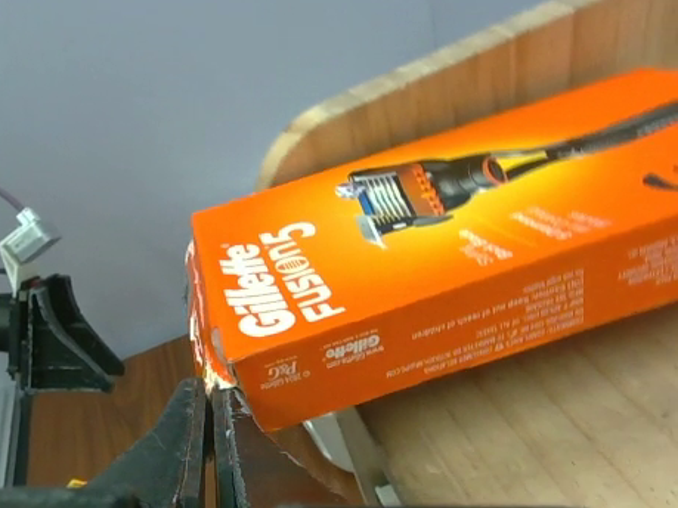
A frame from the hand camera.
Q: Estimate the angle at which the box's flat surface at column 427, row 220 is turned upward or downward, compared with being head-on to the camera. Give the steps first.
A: Normal (right, down, forward): [-0.14, -0.85, -0.51]
Result: 61° up
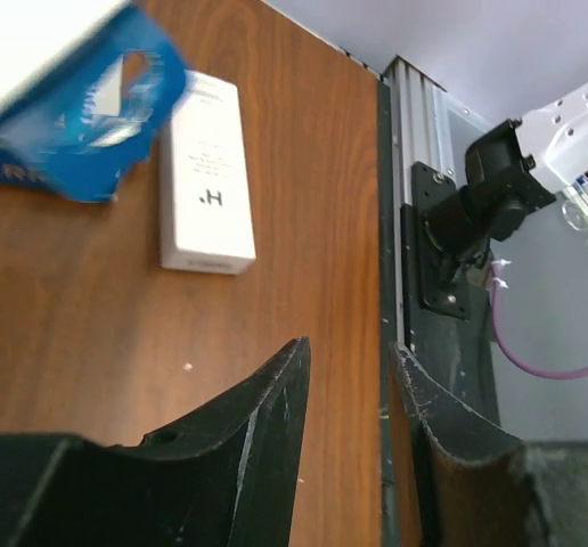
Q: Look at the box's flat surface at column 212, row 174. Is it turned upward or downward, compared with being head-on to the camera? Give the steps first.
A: Normal (right, down, forward): [0.46, -0.40, -0.79]
Result: Up
